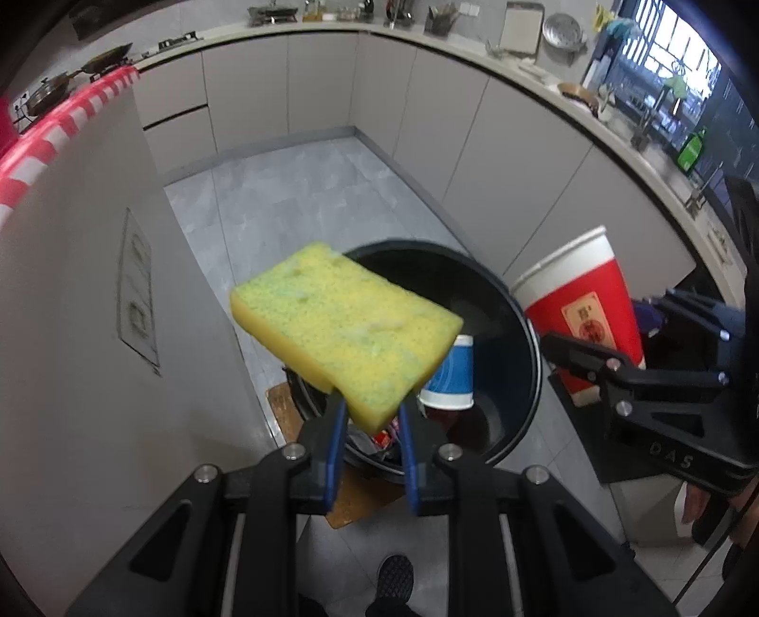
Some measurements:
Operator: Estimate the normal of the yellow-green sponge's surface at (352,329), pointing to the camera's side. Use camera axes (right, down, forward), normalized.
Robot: (0.09, -0.65, -0.75)
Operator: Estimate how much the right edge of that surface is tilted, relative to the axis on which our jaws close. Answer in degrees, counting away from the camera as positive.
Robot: 3
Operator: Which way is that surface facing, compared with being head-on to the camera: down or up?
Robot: Up.
